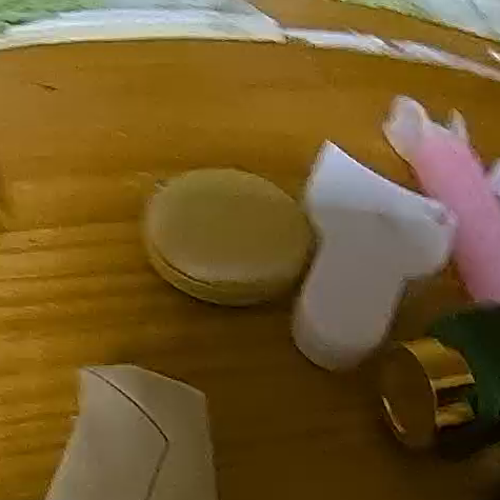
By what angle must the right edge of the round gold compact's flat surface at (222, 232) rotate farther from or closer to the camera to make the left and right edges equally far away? Turn it closer to the camera by 8°.
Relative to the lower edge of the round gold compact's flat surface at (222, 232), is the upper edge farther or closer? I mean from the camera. Farther.
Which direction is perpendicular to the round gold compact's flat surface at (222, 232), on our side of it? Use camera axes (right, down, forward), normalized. (0.14, -0.58, -0.80)
